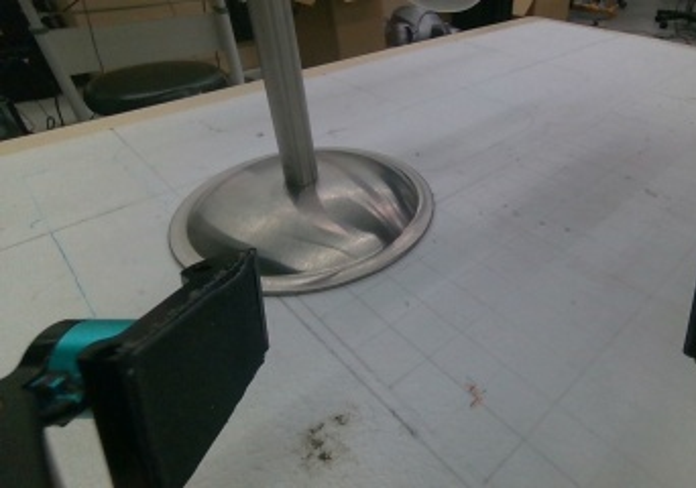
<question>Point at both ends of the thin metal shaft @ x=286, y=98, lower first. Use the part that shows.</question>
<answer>x=301, y=185 and x=269, y=0</answer>
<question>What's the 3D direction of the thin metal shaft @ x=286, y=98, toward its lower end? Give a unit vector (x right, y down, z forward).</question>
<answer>[0.09, 0.78, 0.62]</answer>
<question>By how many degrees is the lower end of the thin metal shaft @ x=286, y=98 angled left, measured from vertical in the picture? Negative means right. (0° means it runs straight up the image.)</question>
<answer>-10</answer>
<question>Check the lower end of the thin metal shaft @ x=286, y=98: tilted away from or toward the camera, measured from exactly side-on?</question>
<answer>Away.</answer>
